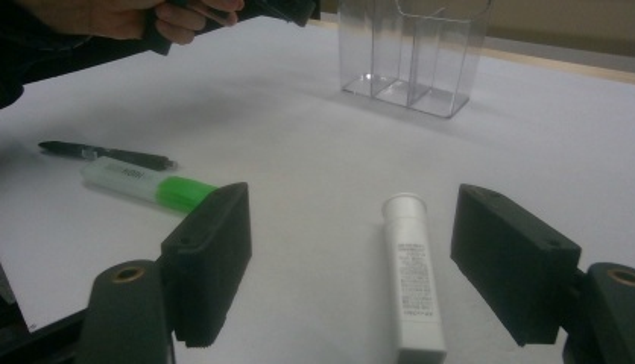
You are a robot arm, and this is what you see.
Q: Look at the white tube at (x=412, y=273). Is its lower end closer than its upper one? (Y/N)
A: Y
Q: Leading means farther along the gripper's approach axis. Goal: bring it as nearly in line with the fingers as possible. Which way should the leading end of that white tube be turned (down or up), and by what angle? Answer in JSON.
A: {"turn": "down", "degrees": 25}
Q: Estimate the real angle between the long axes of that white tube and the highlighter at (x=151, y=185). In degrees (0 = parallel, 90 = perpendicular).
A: 73 deg
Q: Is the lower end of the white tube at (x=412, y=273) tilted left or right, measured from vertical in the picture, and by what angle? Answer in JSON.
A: {"direction": "right", "degrees": 7}
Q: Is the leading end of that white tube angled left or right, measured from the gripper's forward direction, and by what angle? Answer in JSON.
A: {"direction": "right", "degrees": 6}
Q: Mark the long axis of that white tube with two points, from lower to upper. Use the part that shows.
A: (x=422, y=363) and (x=403, y=194)
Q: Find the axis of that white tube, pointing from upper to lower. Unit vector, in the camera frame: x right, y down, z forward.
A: [-0.11, 0.67, -0.74]
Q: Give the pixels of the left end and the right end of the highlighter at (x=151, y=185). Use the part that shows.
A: (x=82, y=166) and (x=211, y=202)
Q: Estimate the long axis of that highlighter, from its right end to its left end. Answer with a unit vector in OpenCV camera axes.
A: [-0.92, -0.20, 0.35]
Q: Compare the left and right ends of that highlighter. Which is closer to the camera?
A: Right
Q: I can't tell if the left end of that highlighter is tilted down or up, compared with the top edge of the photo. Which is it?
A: Up
